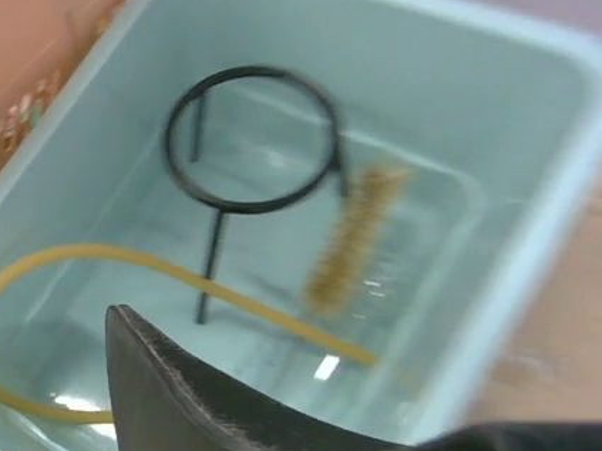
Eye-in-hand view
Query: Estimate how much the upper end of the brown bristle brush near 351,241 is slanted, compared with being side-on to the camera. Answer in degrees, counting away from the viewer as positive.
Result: 6
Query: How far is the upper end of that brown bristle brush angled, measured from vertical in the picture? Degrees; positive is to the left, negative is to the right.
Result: -24
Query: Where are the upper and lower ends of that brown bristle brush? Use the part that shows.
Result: 386,163 and 317,314
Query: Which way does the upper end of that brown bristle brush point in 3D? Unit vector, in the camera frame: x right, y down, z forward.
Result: (0.37, -0.92, 0.10)
